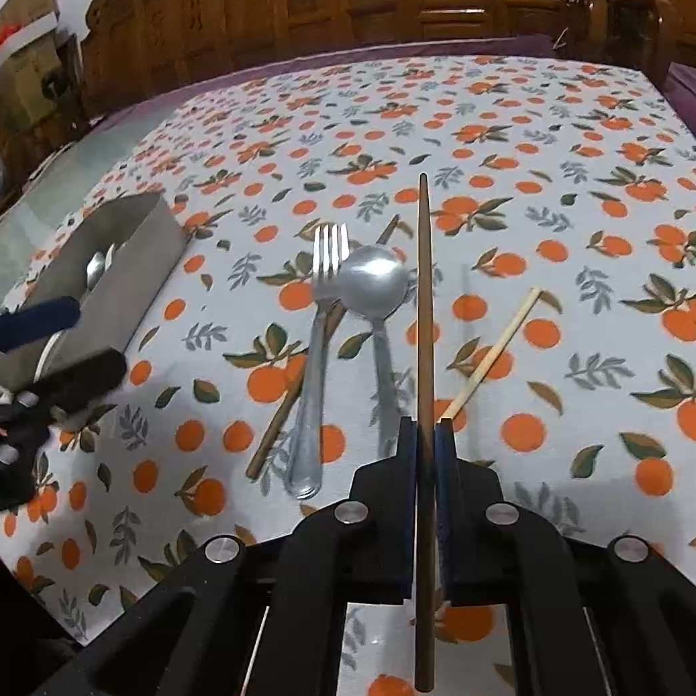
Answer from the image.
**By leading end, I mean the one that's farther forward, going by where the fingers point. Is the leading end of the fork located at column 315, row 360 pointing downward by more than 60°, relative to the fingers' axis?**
no

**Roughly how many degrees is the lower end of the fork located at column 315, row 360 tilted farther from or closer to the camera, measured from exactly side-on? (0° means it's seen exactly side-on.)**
closer by 36°

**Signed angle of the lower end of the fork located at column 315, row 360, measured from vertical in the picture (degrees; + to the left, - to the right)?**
6

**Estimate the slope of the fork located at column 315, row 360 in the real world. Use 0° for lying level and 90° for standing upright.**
1°

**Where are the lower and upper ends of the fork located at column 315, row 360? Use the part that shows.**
column 304, row 499 and column 334, row 222

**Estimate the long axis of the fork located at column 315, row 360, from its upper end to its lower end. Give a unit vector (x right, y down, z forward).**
(-0.06, 0.83, -0.56)

